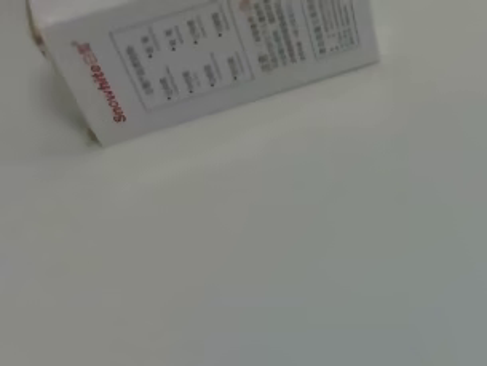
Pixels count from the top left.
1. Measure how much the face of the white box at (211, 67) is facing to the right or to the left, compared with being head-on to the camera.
Right by 18°
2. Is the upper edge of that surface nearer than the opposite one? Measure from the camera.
Yes
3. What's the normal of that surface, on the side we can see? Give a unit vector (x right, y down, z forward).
[0.28, 0.67, -0.69]
